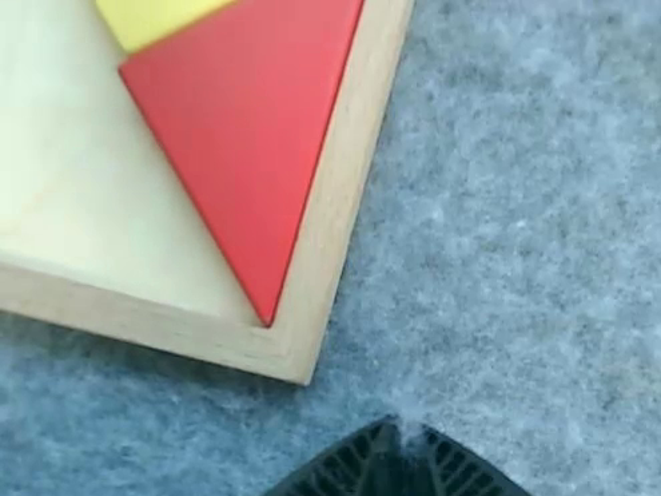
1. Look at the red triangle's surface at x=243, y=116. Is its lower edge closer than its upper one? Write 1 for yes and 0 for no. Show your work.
Normal (right, down, forward): (-0.13, -0.24, -0.96)
Result: 1
